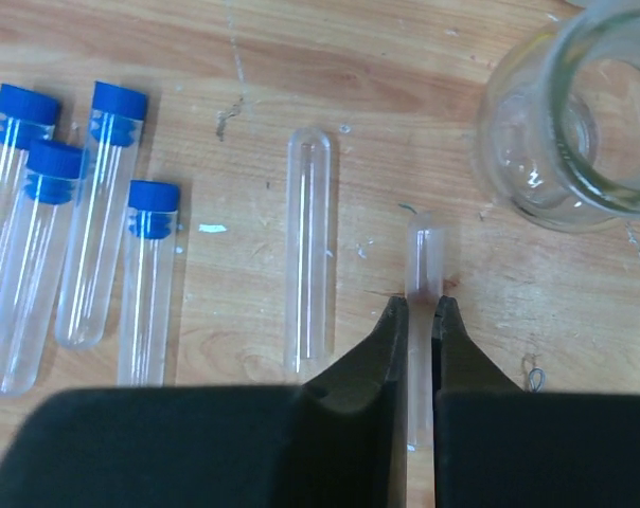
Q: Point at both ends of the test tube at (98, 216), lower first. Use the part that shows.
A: (75, 347) and (120, 87)
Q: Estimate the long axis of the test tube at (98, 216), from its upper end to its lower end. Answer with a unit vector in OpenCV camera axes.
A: (-0.25, 0.93, 0.28)
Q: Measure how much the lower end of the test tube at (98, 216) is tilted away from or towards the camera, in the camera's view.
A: Away from the camera by 18 deg
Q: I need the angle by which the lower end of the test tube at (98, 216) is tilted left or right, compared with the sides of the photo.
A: Left by 10 deg
